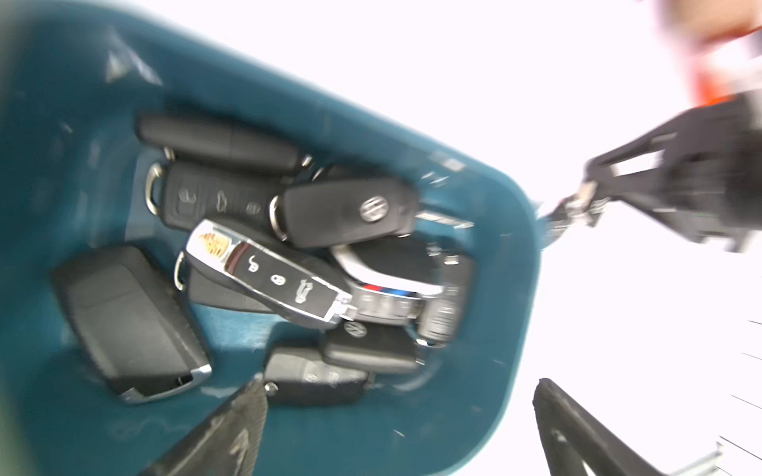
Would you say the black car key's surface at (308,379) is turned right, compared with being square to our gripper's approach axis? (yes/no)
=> Yes.
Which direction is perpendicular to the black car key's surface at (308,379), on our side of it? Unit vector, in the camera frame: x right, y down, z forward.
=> x=0.33, y=-0.02, z=-0.94
